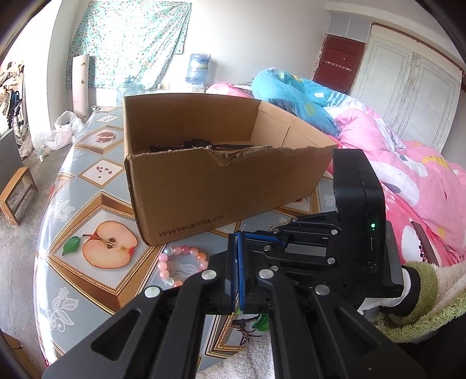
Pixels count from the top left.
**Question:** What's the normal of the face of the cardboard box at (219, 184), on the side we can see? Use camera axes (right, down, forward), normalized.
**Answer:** [0.50, 0.66, -0.56]

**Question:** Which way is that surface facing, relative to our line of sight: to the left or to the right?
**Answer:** To the right.

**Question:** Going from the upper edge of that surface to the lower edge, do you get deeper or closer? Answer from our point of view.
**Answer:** Deeper.

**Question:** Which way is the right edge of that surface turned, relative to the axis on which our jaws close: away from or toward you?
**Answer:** Away from me.

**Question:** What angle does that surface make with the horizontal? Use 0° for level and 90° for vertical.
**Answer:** 88°.

